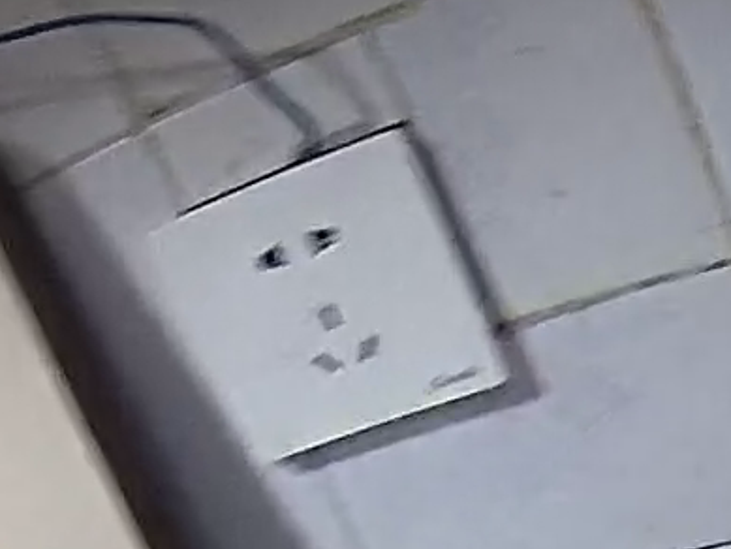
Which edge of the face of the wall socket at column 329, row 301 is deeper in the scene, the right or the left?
the left edge
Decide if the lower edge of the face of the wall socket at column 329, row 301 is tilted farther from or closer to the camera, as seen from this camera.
farther from the camera
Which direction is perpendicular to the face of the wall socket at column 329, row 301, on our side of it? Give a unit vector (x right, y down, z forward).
[-0.24, 0.24, -0.94]
